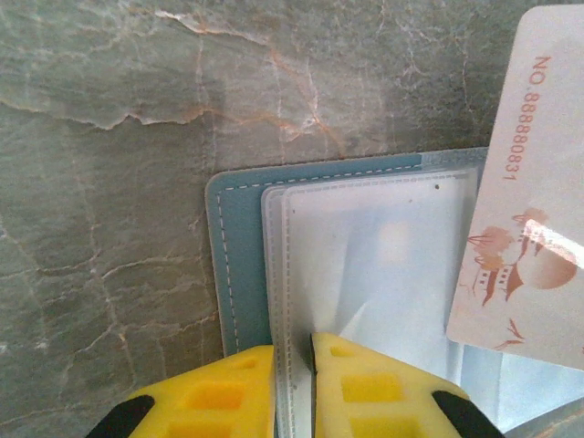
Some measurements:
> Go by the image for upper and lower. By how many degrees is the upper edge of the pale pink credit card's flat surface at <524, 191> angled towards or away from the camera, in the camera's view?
towards by 17°
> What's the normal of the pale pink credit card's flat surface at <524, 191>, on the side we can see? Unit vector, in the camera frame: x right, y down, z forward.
(-0.46, 0.35, -0.82)
